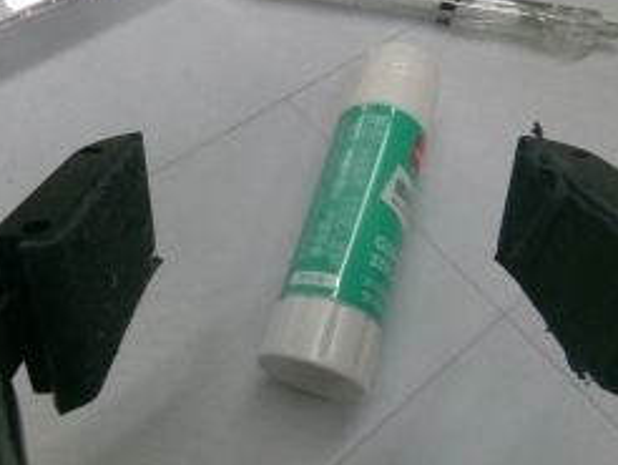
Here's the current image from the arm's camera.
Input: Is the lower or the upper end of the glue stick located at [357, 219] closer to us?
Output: The lower end
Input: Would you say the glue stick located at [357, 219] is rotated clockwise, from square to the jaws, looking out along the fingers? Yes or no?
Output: Yes
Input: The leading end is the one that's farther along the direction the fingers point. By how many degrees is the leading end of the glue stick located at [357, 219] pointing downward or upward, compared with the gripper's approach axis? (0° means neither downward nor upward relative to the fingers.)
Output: 45° upward
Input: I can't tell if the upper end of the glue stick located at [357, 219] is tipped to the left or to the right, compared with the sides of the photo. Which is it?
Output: To the right
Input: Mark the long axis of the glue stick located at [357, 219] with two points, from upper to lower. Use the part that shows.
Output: [404, 44] and [311, 391]
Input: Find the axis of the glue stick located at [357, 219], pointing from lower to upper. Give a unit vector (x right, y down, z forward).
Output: x=0.27, y=-0.86, z=0.44
